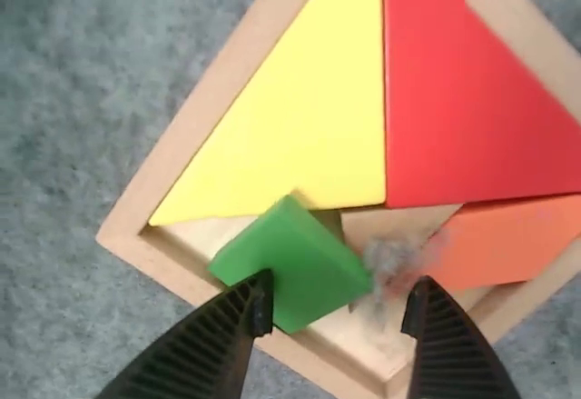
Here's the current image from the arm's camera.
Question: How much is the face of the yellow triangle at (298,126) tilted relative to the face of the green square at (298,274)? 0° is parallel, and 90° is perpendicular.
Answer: 14°.

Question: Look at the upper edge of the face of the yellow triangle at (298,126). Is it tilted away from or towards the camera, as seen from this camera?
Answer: Towards.

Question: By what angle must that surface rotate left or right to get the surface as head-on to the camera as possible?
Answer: Turn it 1° right.

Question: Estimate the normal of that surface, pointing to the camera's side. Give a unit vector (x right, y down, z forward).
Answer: (-0.04, 0.32, -0.95)

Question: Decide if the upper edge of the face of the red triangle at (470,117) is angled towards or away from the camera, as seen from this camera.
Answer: Towards.

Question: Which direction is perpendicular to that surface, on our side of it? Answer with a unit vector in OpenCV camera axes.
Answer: (0.00, 0.32, -0.95)

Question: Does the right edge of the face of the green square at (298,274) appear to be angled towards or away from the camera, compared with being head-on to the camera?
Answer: Towards.

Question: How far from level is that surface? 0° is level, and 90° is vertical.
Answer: 14°.

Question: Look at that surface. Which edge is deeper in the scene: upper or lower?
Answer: Lower.

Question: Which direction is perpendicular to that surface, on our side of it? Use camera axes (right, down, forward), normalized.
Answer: (-0.19, 0.48, -0.85)

